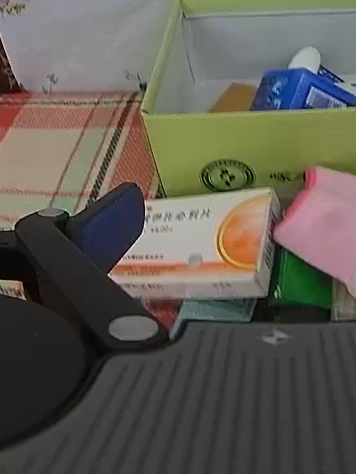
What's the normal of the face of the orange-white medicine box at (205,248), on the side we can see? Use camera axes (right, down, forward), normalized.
[-0.43, -0.59, -0.68]
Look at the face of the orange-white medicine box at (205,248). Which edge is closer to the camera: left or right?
the right edge
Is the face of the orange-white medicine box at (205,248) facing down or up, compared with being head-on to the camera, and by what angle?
39 deg up
